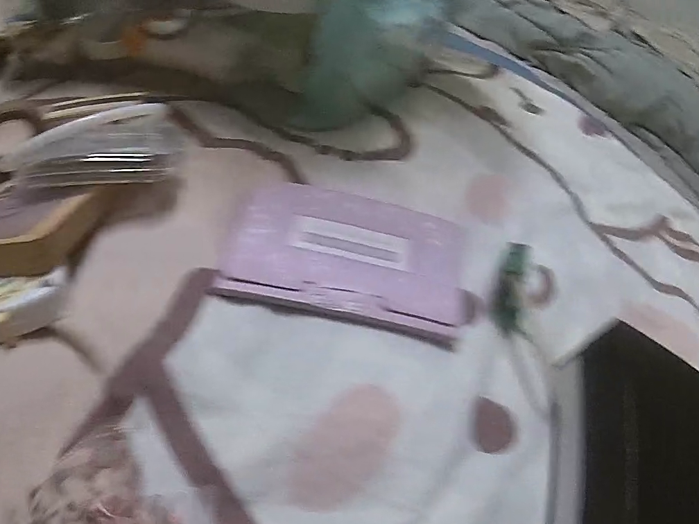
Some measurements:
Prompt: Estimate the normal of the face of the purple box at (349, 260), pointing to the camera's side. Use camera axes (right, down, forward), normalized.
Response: (0.20, -0.62, -0.76)

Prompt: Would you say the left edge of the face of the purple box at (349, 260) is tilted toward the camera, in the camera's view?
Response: Yes

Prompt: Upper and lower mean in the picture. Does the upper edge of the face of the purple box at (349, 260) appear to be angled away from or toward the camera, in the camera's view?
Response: Away

